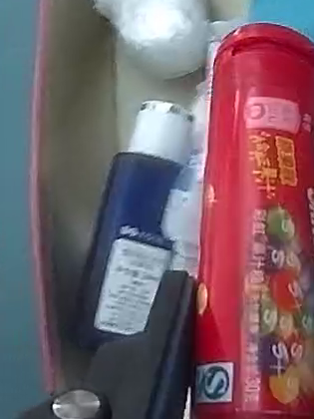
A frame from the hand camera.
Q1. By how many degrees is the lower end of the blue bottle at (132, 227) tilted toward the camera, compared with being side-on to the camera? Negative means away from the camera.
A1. 6

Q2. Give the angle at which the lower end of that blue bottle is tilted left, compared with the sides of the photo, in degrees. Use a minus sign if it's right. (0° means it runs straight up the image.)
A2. 15

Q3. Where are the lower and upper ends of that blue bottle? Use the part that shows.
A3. (100, 351) and (167, 102)

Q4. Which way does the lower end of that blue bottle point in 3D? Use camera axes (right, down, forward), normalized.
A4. x=-0.26, y=0.96, z=-0.13

